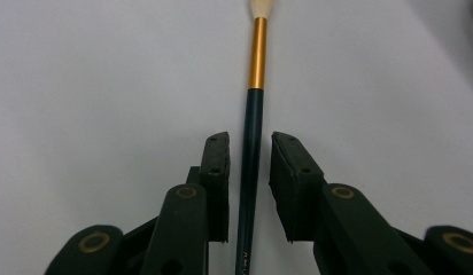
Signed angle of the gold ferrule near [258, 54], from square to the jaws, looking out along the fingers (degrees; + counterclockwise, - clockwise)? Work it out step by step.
Ends: upper [261, 17]; lower [256, 88]
Axis, lower to upper (right, down, forward): x=0.08, y=-0.99, z=0.13
Fingers: x=-0.03, y=-0.31, z=0.95
Result: -5
